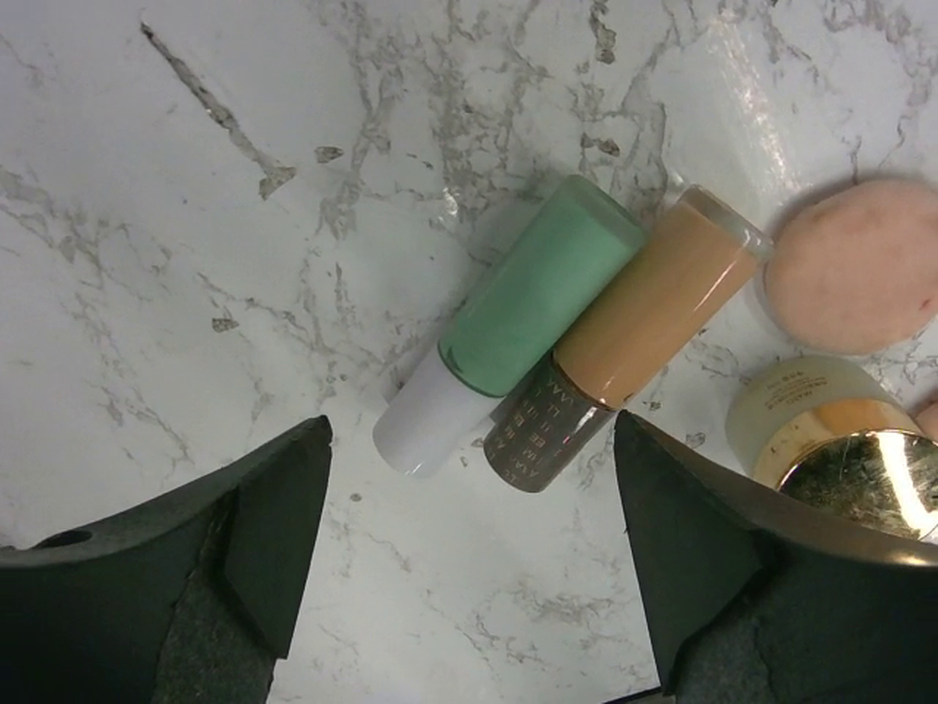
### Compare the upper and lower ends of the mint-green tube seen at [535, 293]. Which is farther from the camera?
Lower.

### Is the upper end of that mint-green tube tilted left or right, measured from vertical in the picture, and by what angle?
39° right.

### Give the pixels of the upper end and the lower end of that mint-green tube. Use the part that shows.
[612, 199] and [462, 381]

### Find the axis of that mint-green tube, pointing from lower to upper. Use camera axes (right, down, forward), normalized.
[0.58, -0.72, -0.38]

